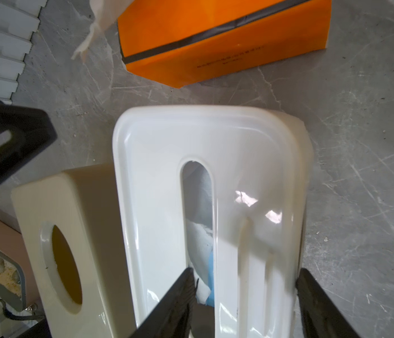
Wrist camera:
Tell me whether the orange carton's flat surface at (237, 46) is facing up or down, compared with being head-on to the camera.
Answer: down
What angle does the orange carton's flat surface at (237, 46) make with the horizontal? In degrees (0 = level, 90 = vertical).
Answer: 88°
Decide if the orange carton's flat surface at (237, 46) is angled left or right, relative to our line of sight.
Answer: right
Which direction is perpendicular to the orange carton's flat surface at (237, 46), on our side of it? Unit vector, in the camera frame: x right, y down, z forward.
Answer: (0.15, 0.98, 0.09)
